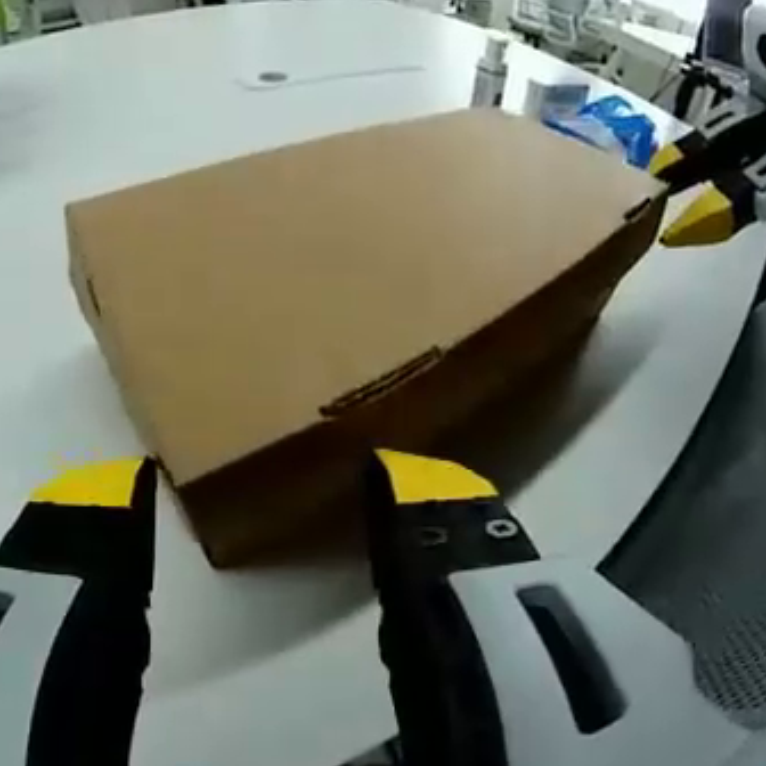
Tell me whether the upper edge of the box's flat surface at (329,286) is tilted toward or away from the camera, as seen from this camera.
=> away
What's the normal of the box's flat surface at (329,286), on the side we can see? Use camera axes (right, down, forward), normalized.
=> [0.17, -0.58, -0.79]
